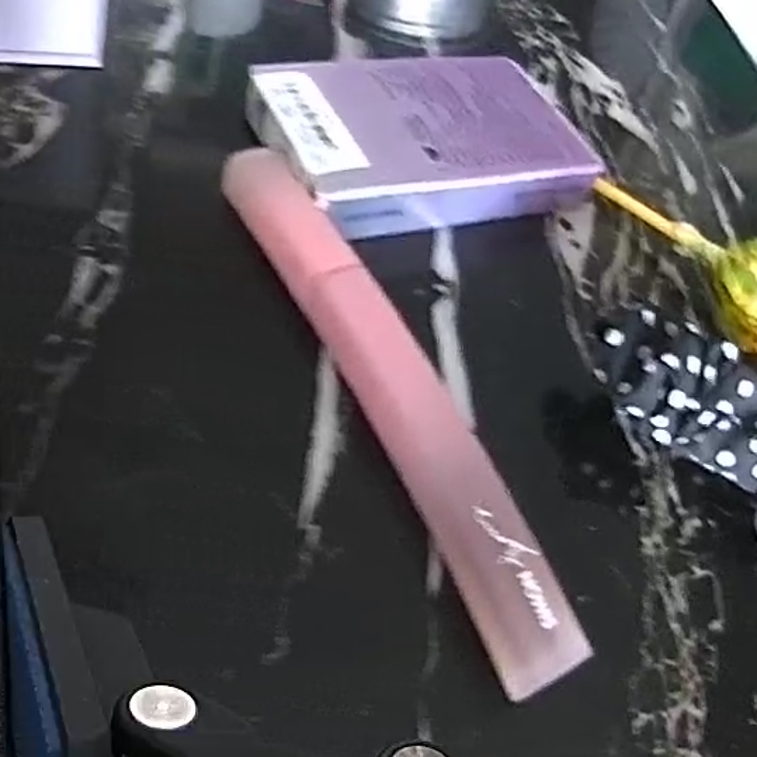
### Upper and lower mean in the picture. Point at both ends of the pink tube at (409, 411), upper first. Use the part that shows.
(238, 153) and (549, 683)

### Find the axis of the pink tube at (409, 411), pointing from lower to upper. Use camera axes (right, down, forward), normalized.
(-0.51, -0.78, 0.37)

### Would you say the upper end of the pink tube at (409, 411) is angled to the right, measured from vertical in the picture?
No

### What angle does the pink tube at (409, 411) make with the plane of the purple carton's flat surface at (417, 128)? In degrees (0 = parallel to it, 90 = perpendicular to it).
0 degrees

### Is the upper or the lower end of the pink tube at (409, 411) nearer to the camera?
The lower end

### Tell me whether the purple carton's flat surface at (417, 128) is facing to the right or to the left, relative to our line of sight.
To the right

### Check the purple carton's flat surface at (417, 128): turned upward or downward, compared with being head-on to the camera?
Upward

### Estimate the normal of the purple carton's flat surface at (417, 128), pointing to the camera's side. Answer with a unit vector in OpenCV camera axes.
(0.31, -0.56, -0.77)

